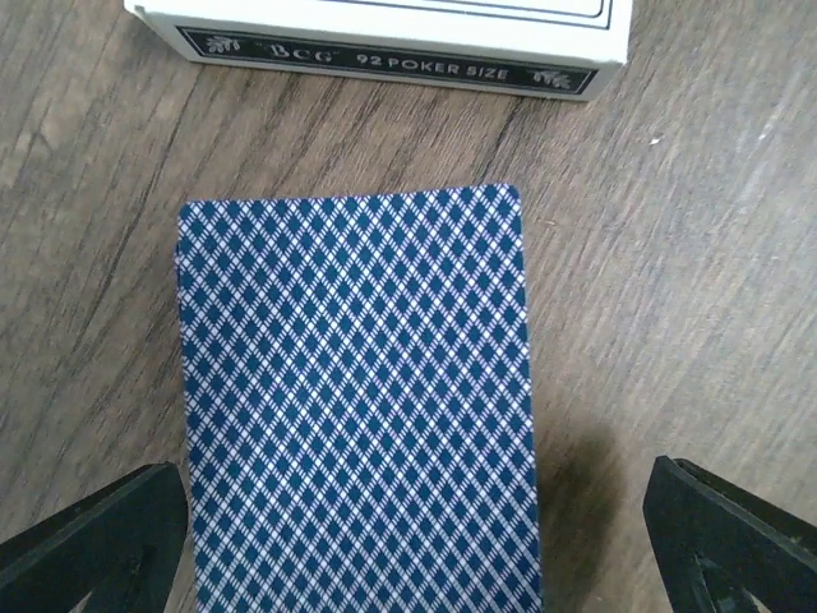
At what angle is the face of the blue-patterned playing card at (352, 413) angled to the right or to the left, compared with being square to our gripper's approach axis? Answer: To the right by 2 degrees
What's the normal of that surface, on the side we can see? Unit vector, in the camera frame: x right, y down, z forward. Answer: (0.01, -0.02, -1.00)
